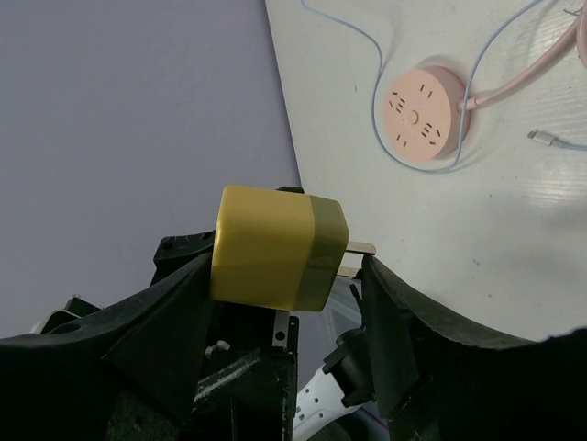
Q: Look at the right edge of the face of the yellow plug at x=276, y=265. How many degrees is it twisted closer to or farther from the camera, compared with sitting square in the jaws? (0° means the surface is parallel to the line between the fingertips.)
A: farther by 1 degree
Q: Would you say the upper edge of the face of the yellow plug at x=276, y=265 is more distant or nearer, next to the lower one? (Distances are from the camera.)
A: nearer
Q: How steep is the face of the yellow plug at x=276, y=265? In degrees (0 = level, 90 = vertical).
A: 60 degrees
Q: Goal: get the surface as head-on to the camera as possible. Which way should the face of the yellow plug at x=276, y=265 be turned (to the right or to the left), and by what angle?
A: turn it right by 3 degrees
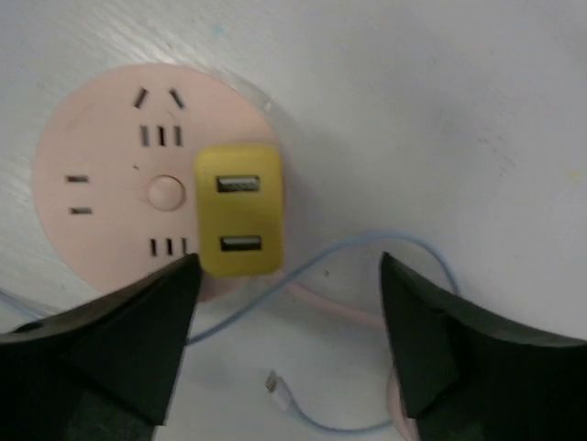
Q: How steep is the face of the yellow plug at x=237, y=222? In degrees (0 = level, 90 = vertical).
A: 2 degrees
